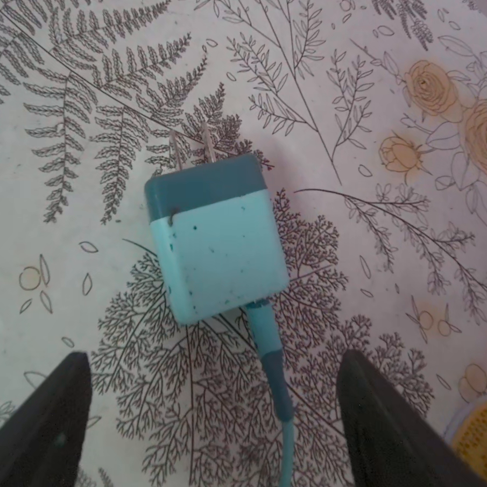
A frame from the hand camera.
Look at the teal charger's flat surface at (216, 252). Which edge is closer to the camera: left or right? left
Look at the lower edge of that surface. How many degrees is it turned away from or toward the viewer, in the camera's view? 3° away
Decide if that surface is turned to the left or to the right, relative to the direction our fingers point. right
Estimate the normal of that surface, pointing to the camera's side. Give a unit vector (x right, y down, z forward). (0.27, 0.02, -0.96)
